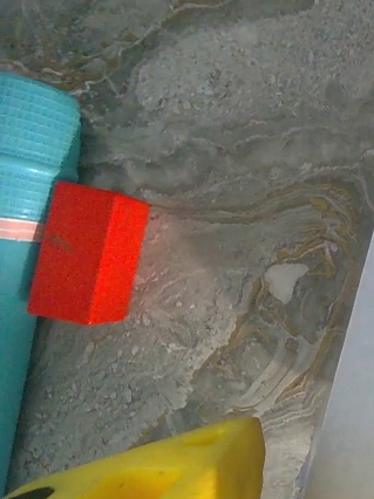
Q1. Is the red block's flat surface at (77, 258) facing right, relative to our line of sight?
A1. nope

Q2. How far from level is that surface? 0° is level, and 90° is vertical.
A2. 1 degree

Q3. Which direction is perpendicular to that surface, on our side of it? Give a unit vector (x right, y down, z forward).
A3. x=-0.38, y=-0.07, z=-0.92

